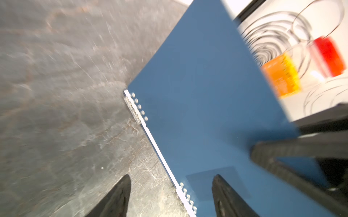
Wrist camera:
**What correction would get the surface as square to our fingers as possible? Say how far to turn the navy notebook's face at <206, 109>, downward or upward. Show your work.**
Normal (right, down, forward): [-0.49, 0.28, -0.82]
Fingers: [-0.01, -0.44, 0.90]
Result: turn it 8 degrees downward

